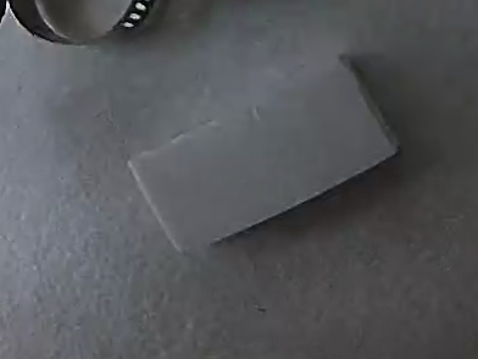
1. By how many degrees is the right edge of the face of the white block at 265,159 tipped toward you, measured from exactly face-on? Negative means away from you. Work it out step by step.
Normal (right, down, forward): (-0.28, 0.19, -0.94)
Result: 15
